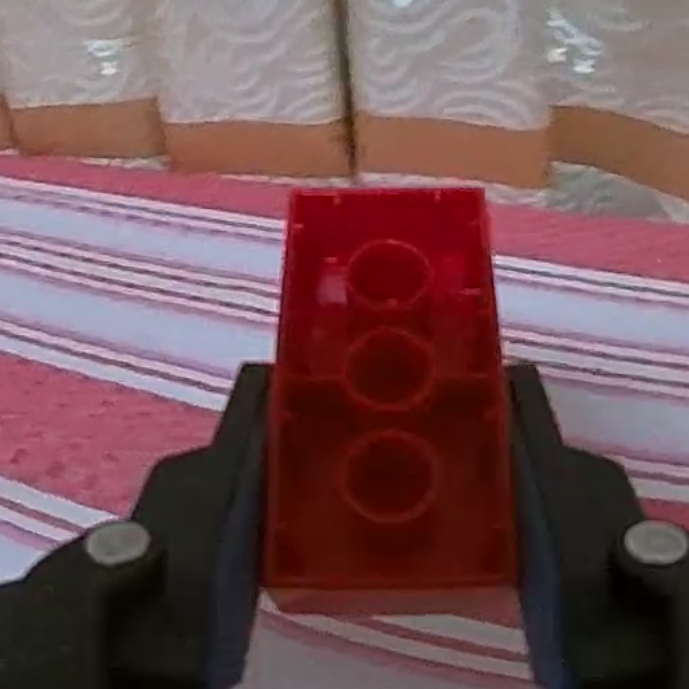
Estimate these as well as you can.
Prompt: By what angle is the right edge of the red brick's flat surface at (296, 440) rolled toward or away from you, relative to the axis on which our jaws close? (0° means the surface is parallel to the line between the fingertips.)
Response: 1° toward

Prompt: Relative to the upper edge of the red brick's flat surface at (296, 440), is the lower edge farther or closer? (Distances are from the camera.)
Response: Closer

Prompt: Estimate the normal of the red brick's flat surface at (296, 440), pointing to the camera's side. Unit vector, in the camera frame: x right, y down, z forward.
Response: (-0.05, -0.48, -0.88)

